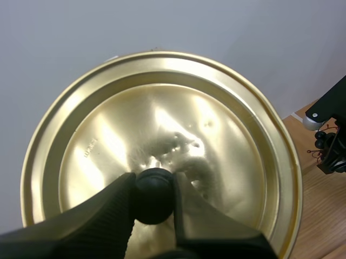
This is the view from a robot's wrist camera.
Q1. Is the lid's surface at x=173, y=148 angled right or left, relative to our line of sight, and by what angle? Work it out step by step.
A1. Normal (right, down, forward): [-0.07, -0.09, -0.99]
Result: left by 4 deg

